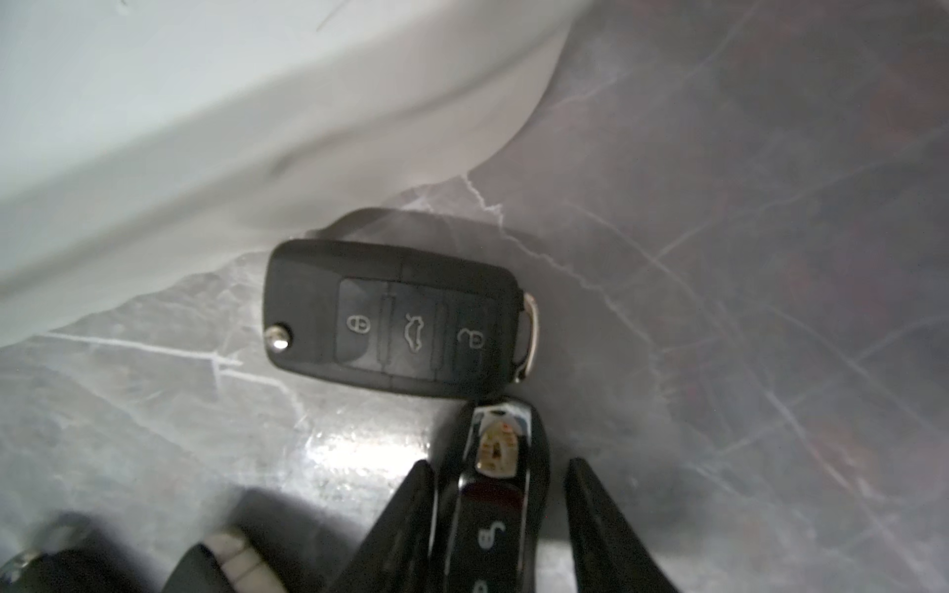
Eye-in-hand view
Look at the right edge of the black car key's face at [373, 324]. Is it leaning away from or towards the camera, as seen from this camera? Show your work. Normal (right, down, forward): (-0.10, 0.11, -0.99)
Result: towards the camera
